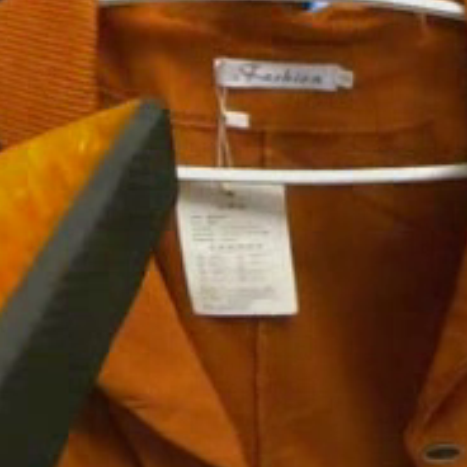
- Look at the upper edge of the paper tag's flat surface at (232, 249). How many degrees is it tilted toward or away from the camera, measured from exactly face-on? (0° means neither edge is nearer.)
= 28 deg toward.
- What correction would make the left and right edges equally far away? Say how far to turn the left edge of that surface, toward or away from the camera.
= Turn it 2 deg away from the camera.
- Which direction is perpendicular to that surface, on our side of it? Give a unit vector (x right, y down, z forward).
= [0.03, 0.44, -0.90]
